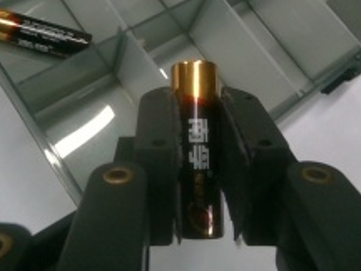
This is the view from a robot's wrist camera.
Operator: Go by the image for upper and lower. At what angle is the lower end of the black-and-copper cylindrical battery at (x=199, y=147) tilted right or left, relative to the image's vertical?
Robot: 2° right.
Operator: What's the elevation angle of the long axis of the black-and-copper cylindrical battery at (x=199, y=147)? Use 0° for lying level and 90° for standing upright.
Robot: 9°.
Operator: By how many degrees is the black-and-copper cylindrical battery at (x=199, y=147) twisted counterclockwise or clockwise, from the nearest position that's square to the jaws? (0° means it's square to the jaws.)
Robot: 1° counterclockwise.
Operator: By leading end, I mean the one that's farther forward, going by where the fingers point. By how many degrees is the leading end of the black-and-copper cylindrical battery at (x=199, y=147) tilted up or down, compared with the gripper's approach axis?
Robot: 61° up.
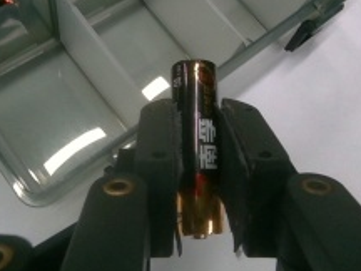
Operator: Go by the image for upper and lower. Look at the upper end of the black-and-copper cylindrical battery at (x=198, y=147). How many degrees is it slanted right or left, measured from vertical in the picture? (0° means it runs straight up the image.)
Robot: 2° left.
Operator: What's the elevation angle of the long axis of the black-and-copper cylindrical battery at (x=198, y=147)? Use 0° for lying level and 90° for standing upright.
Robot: 1°.
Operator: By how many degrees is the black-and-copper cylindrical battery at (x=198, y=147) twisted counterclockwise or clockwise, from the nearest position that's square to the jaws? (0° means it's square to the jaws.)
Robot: 0°.
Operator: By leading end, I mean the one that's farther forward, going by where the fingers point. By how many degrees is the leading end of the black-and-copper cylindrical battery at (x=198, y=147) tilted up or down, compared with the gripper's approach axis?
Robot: 53° up.
